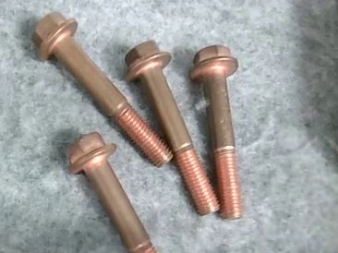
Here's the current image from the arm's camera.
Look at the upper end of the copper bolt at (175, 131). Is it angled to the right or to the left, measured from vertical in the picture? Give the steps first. Ends: upper (139, 44); lower (210, 213)
Result: Left.
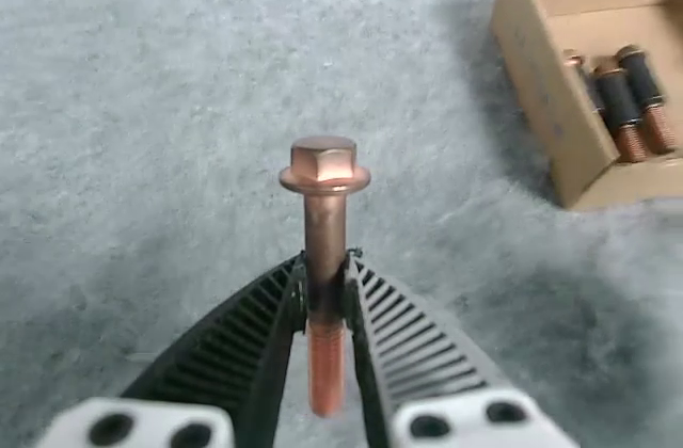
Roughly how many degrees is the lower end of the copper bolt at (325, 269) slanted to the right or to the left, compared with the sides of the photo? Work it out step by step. Ends: lower (327, 416); upper (324, 136)
Result: 0 deg.
